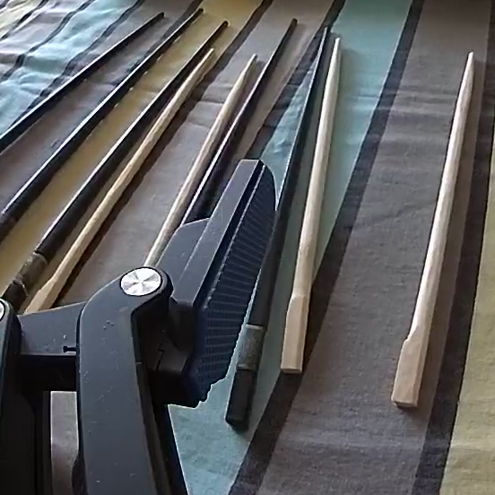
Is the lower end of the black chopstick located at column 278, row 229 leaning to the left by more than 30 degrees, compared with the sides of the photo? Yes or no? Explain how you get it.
Ends: lower column 234, row 429; upper column 330, row 26
Result: No
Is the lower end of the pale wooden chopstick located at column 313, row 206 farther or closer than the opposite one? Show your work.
Ends: lower column 290, row 372; upper column 339, row 38
Axis, upper to lower (right, down, forward): [-0.20, 0.81, -0.56]
Result: Closer
